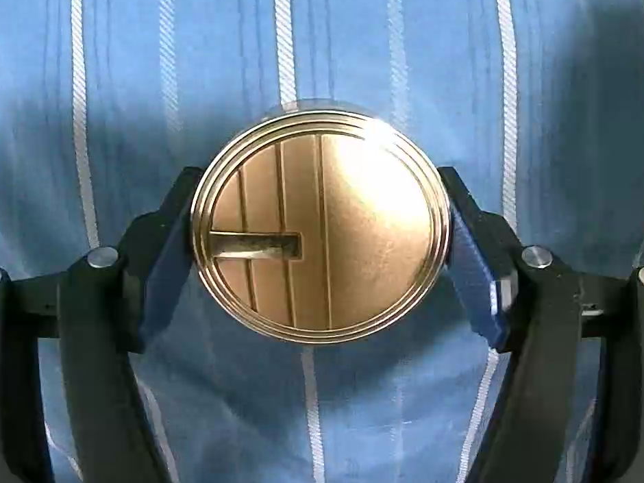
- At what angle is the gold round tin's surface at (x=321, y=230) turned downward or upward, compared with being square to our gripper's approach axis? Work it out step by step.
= Normal (right, down, forward): (0.00, 0.32, -0.95)
Fingers: (-0.02, -0.64, 0.77)
Result: Up by 21°.
